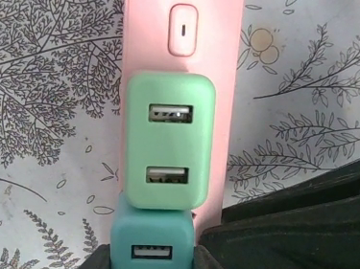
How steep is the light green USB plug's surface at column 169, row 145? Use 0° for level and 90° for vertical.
2°

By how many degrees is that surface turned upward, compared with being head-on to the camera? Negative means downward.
-10

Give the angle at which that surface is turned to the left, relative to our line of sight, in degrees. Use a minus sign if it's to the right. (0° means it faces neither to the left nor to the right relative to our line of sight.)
-3

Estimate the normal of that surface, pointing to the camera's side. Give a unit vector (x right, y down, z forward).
[0.08, 0.14, -0.99]

